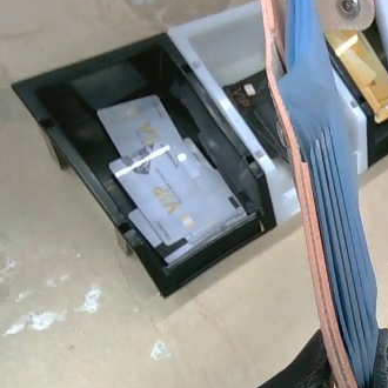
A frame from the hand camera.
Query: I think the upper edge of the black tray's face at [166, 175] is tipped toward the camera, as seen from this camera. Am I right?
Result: No
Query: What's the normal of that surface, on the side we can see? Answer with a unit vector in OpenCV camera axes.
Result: (0.08, -0.31, -0.95)
